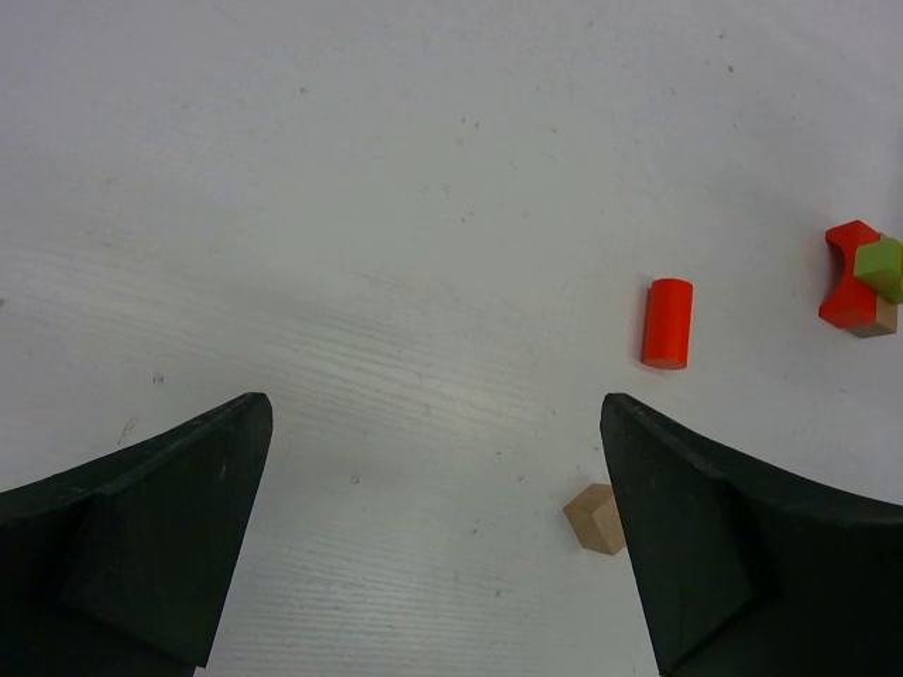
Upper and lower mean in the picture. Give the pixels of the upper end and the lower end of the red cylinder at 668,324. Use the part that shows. 672,278 and 664,369
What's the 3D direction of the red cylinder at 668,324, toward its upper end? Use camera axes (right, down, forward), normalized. x=0.18, y=-0.95, z=0.24
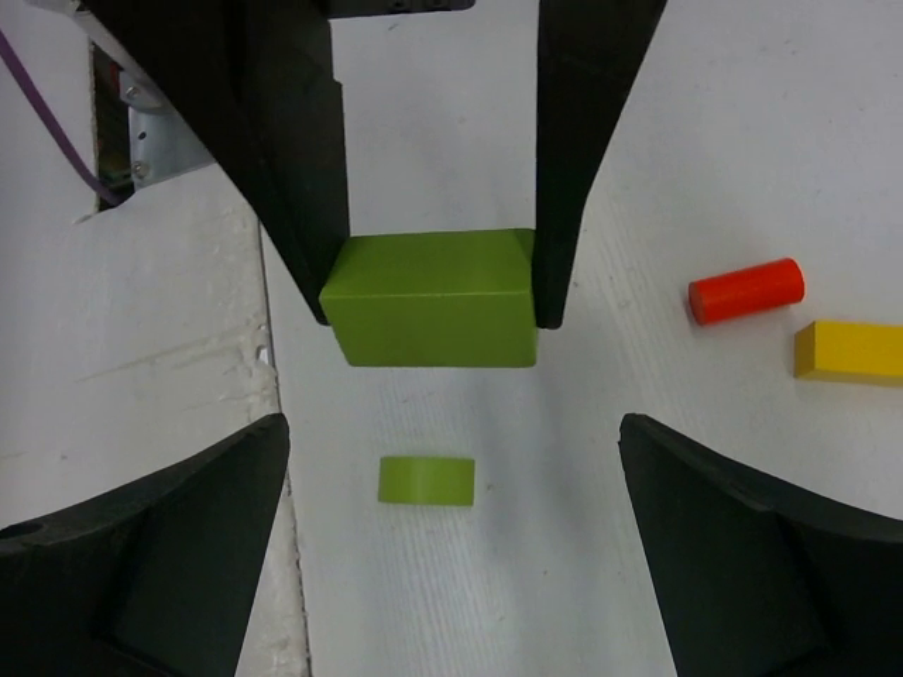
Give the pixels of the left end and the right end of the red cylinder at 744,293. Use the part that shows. 690,307 and 803,278
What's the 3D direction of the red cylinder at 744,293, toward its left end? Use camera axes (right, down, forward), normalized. x=-0.95, y=0.25, z=0.19
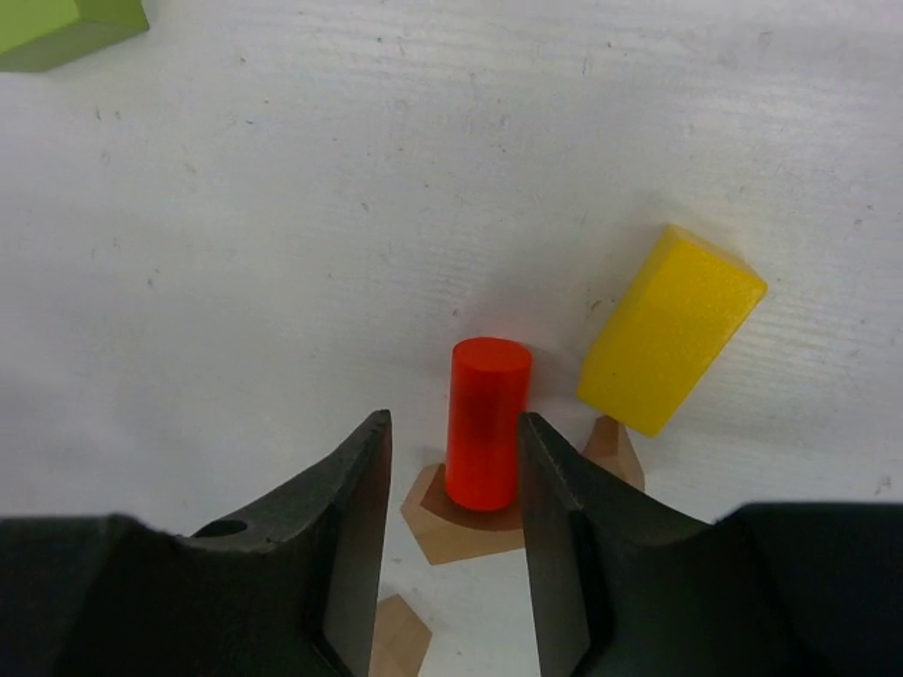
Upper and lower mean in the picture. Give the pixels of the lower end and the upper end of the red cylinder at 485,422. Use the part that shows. 475,510 and 494,337
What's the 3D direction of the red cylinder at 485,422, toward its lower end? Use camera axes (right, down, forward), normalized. x=-0.07, y=0.93, z=0.36
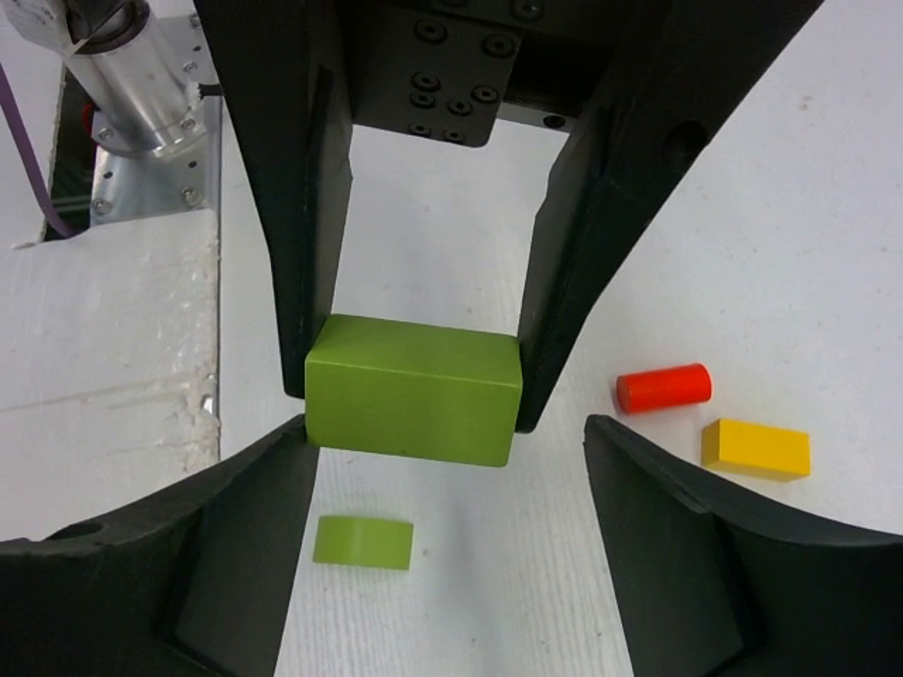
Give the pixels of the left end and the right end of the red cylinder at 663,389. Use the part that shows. 617,398 and 711,379
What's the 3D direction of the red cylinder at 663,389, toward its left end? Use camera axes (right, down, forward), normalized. x=-0.98, y=0.19, z=-0.05
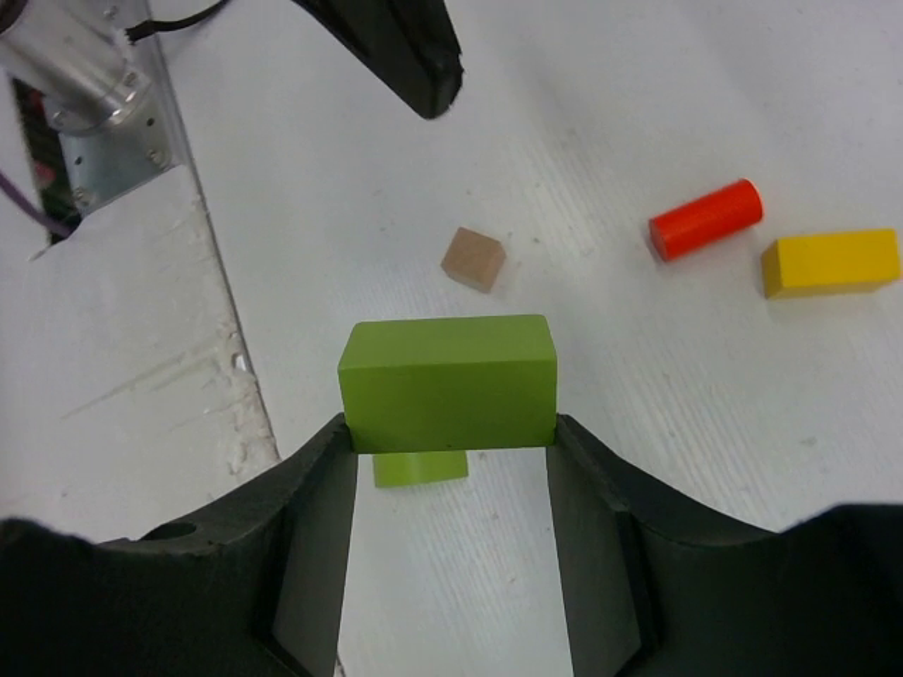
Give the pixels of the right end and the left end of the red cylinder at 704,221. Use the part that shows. 759,197 and 653,243
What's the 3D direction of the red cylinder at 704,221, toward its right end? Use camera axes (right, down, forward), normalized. x=0.90, y=-0.39, z=-0.18
